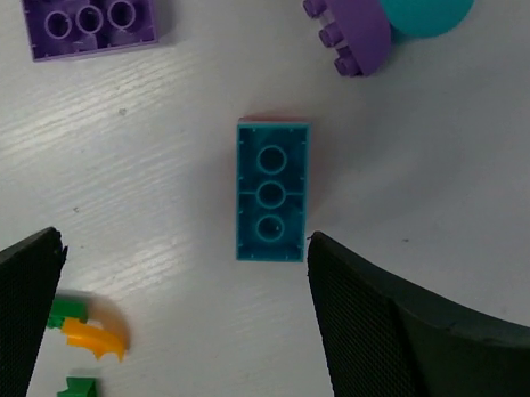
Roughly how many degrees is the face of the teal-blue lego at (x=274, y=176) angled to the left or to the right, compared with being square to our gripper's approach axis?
7° left
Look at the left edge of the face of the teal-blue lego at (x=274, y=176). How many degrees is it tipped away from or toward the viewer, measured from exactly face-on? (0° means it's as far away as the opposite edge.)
3° toward
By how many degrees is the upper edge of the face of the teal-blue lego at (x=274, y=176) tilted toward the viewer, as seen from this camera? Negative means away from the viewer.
13
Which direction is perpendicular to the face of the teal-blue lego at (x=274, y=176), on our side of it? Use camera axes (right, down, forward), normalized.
(0.03, 0.27, -0.96)
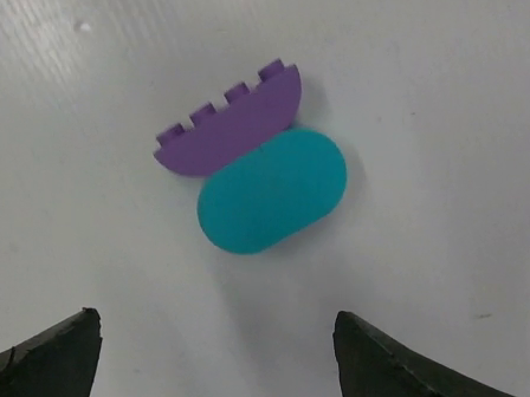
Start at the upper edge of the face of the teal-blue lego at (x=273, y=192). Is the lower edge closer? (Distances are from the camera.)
no
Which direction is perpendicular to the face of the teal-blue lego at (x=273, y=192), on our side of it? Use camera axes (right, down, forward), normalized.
(0.05, 0.25, -0.97)
